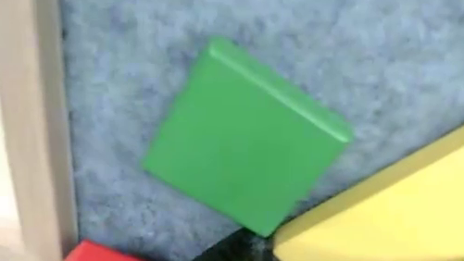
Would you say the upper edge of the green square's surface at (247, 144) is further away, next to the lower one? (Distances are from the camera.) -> Nope
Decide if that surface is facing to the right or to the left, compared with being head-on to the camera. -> Left
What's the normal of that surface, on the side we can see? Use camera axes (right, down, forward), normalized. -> x=-0.22, y=0.47, z=-0.85
